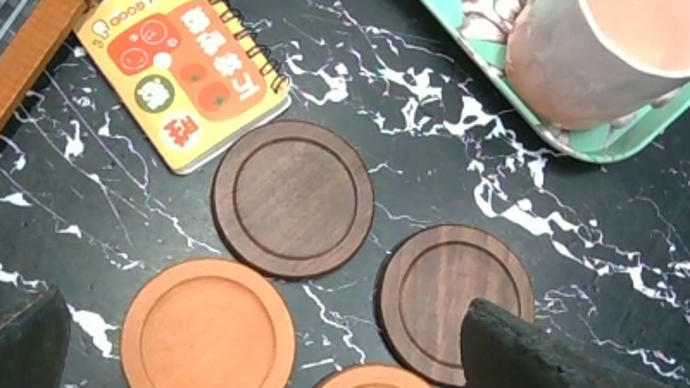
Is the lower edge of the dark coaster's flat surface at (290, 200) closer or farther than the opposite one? Closer
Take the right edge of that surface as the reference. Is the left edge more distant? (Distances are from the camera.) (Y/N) N
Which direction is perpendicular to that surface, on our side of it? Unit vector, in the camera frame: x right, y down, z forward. (0.24, -0.27, -0.93)
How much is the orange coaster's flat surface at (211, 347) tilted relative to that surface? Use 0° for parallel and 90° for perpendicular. 0°
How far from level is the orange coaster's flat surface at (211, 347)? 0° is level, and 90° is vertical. 1°
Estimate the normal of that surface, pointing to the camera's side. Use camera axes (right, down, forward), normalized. (0.24, -0.27, -0.93)
